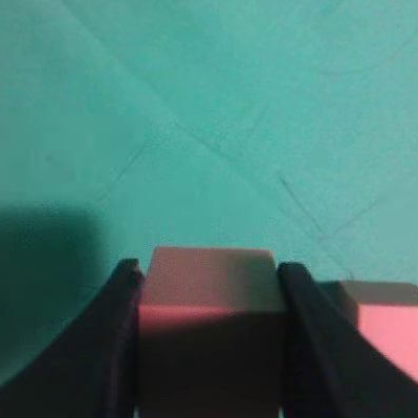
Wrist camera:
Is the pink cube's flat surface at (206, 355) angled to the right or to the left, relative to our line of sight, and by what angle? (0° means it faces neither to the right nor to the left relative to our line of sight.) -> 1 degree right.
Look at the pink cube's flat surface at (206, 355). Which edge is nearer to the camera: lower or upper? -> Upper.
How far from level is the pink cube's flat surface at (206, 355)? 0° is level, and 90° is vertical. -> 11 degrees.
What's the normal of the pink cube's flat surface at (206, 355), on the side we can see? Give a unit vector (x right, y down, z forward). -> [0.02, 0.29, -0.96]
